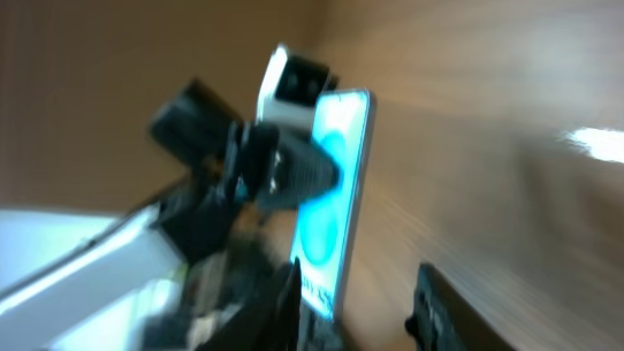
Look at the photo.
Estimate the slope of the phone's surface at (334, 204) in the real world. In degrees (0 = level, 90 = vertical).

7 degrees.

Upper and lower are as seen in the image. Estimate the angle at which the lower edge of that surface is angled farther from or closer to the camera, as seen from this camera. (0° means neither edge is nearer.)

8 degrees closer.

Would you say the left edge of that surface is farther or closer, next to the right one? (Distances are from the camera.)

Farther.

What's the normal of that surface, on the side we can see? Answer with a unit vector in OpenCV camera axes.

[-0.86, -0.12, -0.50]

